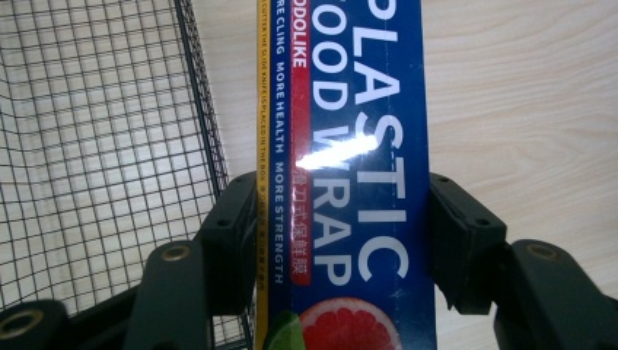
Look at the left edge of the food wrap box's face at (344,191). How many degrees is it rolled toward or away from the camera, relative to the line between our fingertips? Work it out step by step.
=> Normal (right, down, forward): x=0.16, y=-0.17, z=-0.97
Line between the fingertips: x=1.00, y=0.00, z=0.00
Result: Toward the camera by 9°
